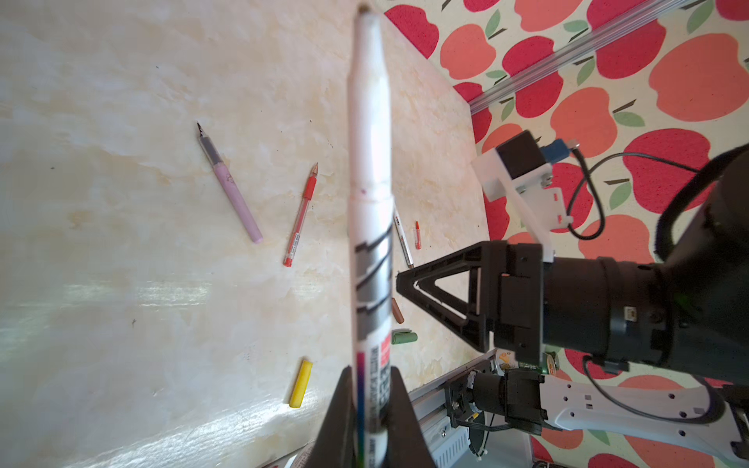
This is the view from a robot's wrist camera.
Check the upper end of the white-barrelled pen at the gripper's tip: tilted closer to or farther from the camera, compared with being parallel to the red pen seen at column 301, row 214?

Closer to the camera

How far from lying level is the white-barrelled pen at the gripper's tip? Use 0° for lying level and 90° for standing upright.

20 degrees

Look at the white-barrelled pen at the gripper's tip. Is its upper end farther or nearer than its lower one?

Nearer

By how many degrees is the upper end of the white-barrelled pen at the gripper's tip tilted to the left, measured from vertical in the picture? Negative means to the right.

1

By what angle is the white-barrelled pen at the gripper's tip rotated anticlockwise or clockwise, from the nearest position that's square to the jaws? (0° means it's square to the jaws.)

1 degree anticlockwise

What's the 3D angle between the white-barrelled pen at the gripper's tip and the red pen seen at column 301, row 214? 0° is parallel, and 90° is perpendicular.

39 degrees

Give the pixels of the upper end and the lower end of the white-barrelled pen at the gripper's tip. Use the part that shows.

column 367, row 5 and column 372, row 467

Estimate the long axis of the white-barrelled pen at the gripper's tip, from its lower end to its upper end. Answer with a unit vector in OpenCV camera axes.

[-0.01, -0.97, -0.25]

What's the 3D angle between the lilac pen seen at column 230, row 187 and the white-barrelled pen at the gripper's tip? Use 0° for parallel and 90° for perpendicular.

25 degrees

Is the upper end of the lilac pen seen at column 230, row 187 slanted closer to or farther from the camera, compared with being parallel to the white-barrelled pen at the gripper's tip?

Farther from the camera

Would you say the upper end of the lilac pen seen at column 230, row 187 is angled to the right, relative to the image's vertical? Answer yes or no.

No

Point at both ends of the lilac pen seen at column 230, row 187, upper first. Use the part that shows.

column 195, row 123 and column 260, row 242

